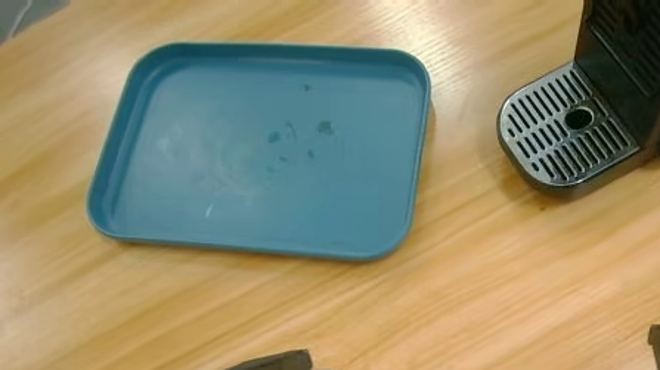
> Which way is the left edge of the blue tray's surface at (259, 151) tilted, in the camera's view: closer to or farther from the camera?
farther from the camera
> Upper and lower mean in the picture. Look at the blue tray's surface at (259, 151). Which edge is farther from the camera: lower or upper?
the upper edge
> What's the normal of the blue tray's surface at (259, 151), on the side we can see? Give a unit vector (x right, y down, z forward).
[-0.32, -0.55, -0.77]
